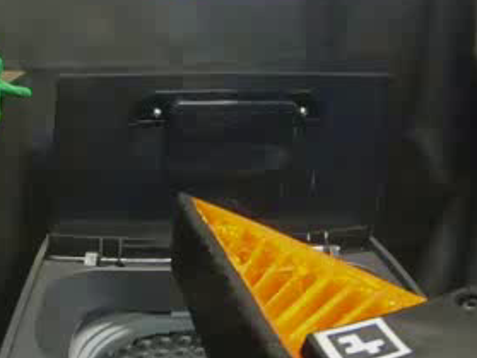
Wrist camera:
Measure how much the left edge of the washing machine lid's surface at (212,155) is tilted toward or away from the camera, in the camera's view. Toward by 6°.
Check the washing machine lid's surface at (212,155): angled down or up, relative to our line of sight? Down.
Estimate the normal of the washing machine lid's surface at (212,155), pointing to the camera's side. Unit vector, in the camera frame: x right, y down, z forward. (0.15, 0.30, -0.94)
